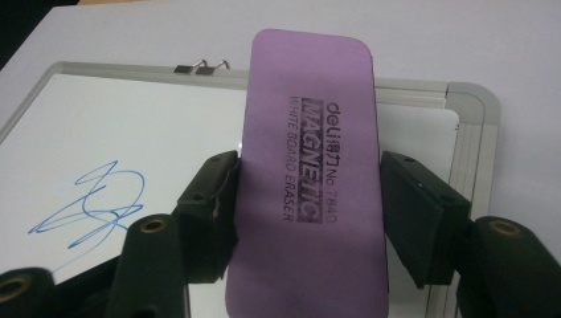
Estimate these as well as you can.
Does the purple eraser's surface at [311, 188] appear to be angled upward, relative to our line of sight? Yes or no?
yes
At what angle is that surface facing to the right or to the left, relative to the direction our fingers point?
left by 1°
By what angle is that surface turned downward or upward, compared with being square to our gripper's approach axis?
up by 35°
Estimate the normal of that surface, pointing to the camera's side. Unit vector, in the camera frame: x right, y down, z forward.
(-0.01, -0.29, -0.96)
